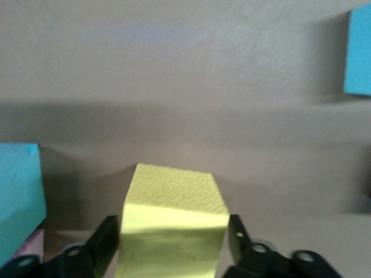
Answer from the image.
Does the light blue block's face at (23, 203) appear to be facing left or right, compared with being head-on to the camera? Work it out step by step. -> Normal (right, down, forward): (0.99, 0.00, 0.11)
Result: right
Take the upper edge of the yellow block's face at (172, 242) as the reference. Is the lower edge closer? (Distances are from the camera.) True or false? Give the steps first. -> Normal (right, down, forward): (0.08, 0.17, -0.98)
Result: false
